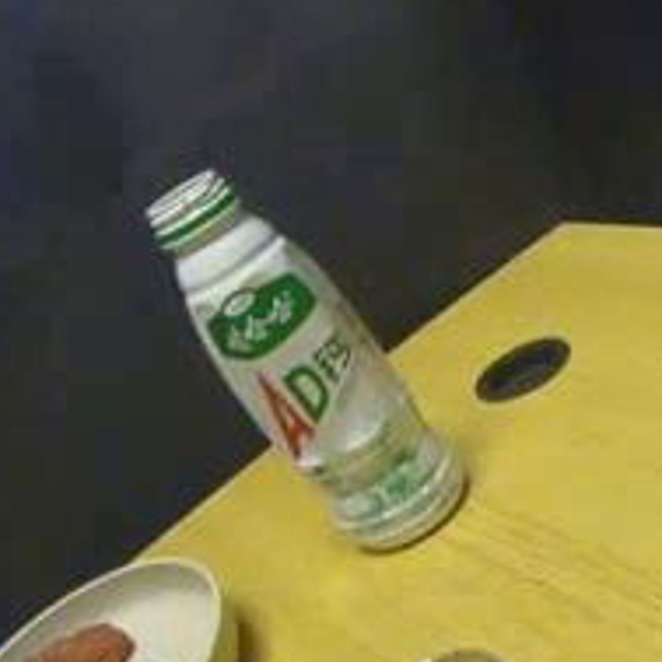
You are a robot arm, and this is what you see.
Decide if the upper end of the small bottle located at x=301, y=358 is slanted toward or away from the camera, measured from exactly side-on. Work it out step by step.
Ends: upper x=174, y=186; lower x=429, y=529
Axis, lower to upper (right, down, forward): (-0.53, -0.83, -0.19)
Result: toward the camera

